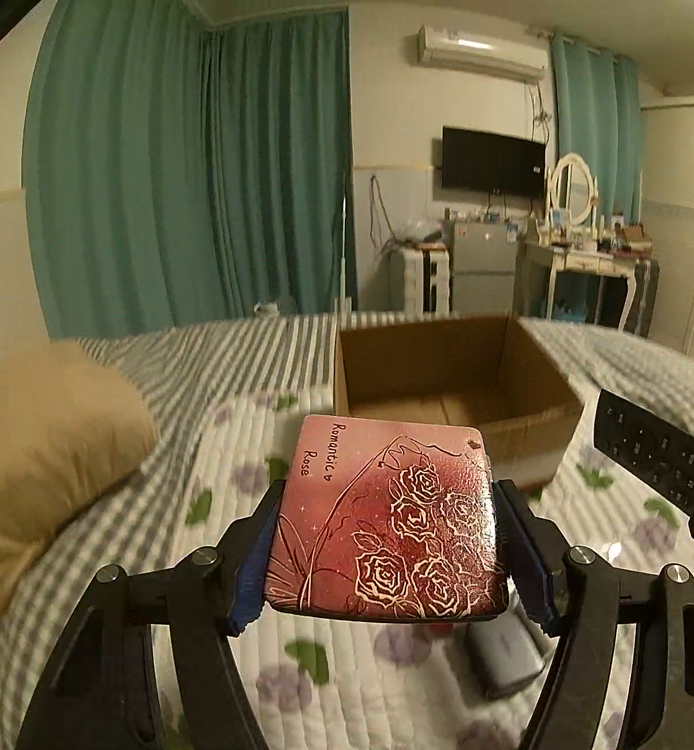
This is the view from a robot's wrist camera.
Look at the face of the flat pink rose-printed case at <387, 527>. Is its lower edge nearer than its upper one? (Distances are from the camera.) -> Yep
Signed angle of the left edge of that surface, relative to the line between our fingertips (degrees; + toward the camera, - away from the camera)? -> 4
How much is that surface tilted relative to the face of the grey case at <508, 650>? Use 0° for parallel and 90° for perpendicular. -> 18 degrees
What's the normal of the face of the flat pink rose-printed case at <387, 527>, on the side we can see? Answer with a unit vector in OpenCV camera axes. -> [0.00, -0.76, -0.65]
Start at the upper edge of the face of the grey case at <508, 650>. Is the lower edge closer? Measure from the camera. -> Yep
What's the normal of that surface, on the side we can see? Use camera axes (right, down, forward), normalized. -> [-0.05, -0.92, -0.39]
